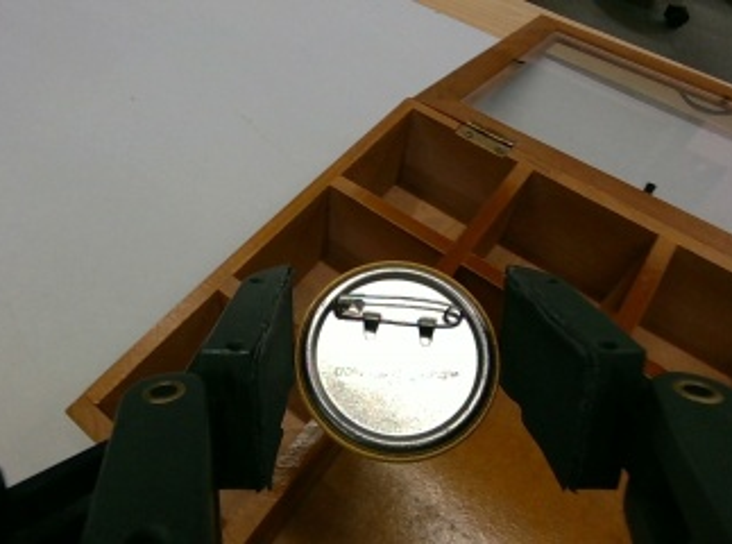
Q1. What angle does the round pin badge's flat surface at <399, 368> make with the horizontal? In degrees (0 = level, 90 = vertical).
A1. 8°

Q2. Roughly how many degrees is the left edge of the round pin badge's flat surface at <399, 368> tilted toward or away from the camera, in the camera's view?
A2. 4° toward

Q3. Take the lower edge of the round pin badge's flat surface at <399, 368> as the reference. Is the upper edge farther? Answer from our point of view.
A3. yes

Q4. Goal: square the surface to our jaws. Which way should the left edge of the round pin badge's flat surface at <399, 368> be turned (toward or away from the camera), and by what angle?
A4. turn it 1° toward the camera

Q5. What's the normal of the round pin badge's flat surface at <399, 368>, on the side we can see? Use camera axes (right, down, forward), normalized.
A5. (0.01, -0.42, -0.91)

